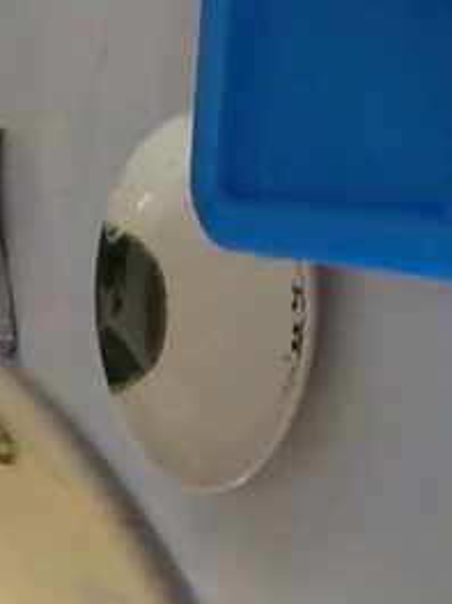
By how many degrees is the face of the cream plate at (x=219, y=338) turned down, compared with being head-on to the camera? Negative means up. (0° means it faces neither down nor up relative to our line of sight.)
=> -4
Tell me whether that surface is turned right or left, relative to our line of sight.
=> Left
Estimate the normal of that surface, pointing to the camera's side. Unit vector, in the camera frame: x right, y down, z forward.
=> [-0.79, -0.07, -0.61]
